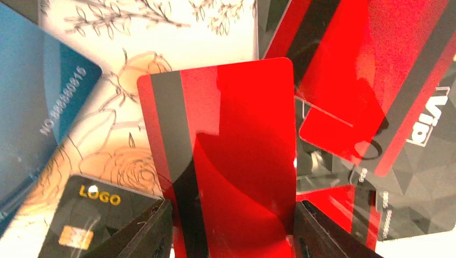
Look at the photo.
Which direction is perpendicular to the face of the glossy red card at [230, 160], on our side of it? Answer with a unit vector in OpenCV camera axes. (-0.04, 0.25, -0.97)
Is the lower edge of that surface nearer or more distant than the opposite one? More distant
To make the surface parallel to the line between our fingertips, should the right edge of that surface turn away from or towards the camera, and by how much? Turn it 1° away from the camera
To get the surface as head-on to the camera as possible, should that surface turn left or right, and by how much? Turn it 2° right
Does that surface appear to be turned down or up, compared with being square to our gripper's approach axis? Up
